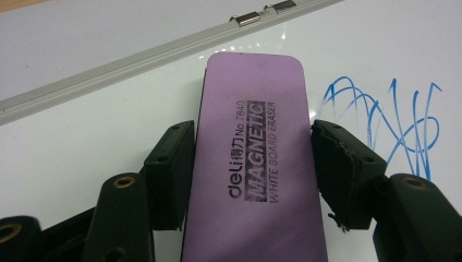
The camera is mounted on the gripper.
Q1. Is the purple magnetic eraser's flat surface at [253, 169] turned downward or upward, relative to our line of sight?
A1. upward

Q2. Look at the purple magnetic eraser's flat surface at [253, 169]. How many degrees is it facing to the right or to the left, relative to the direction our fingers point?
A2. to the right by 5°

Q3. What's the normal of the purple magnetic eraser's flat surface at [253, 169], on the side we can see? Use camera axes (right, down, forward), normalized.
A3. [0.07, -0.44, -0.90]

